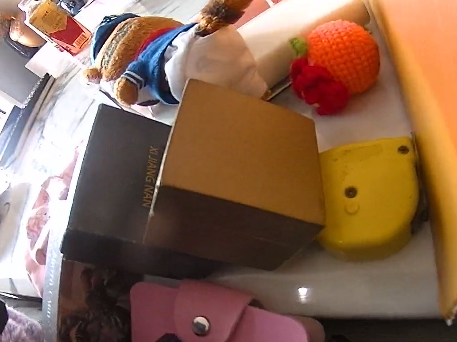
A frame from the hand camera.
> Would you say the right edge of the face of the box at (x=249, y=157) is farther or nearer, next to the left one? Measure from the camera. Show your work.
Normal (right, down, forward): (0.34, -0.57, -0.74)
Result: farther
